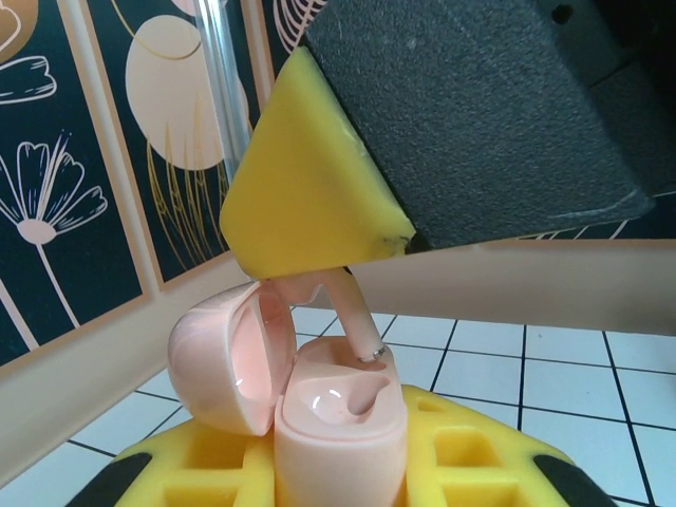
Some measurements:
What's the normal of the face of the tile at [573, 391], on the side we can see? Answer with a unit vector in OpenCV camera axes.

(-0.13, -0.95, -0.30)

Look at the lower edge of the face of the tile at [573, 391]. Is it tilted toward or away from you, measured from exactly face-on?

Toward.

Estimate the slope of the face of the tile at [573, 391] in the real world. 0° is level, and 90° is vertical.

0°.

